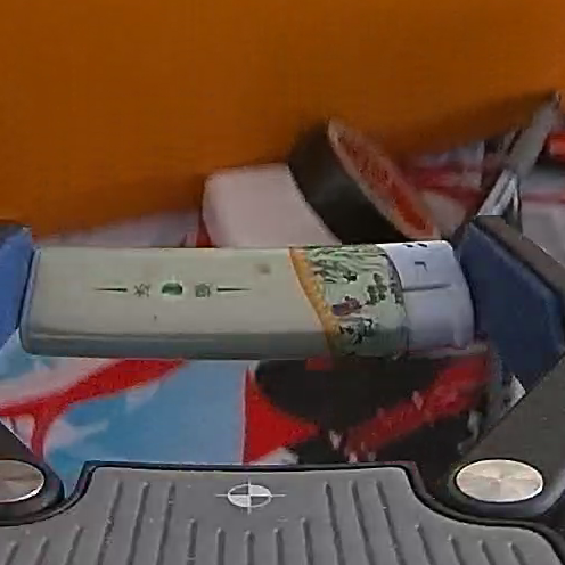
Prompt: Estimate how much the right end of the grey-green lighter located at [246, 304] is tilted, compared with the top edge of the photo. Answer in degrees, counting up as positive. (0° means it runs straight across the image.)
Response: 1

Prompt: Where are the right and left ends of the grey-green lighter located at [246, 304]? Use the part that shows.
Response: [473, 295] and [19, 300]

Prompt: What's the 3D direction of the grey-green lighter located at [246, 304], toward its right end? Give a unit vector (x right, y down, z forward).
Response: [1.00, -0.02, 0.02]

